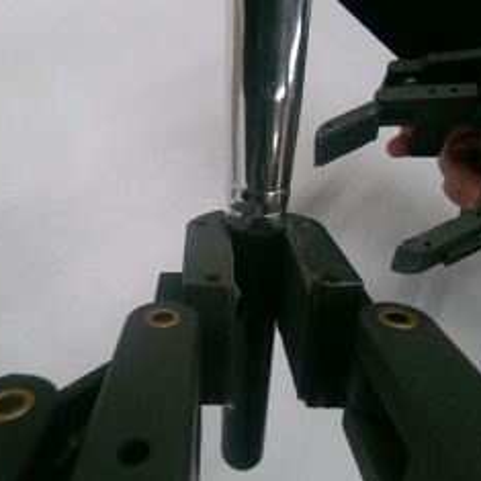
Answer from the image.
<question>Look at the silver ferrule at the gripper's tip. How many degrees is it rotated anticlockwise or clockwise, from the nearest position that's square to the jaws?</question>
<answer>1 degree clockwise.</answer>
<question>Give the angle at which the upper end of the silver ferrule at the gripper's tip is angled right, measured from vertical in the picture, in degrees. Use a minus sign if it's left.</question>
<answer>4</answer>
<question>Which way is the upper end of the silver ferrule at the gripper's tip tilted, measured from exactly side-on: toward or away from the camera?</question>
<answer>Toward the camera.</answer>
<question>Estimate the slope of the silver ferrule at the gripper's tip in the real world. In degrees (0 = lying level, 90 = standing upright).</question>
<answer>51 degrees.</answer>
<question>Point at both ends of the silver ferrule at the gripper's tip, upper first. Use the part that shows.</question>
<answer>x=271, y=0 and x=254, y=230</answer>
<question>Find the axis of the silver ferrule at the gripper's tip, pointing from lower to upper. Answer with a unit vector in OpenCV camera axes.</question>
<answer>x=0.05, y=-0.88, z=-0.47</answer>
